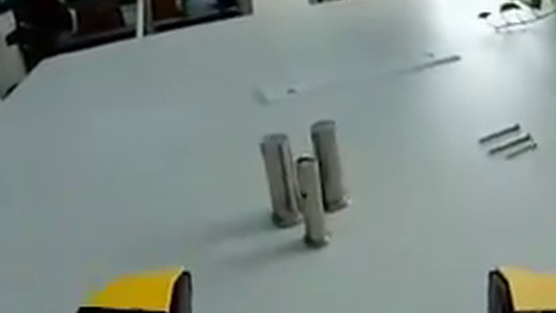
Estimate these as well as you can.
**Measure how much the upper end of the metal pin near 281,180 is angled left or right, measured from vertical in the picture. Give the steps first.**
Ends: upper 274,133; lower 288,226
Result: 8 degrees left

